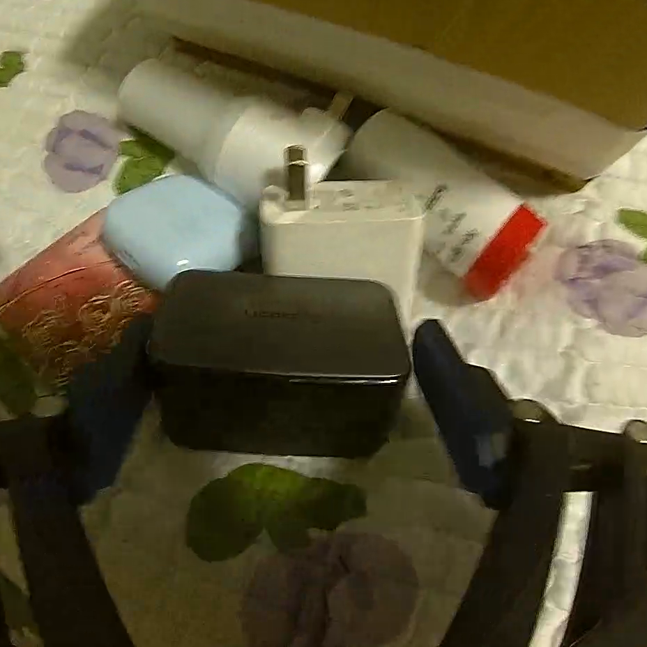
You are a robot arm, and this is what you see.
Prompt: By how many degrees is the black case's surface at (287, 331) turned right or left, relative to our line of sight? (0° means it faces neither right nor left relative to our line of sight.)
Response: 3 deg right

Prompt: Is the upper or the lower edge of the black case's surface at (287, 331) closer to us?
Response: Lower

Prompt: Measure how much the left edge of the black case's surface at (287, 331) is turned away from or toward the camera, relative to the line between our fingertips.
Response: 2 deg toward

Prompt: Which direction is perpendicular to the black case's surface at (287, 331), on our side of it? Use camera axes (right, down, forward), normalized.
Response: [0.09, -0.68, -0.72]

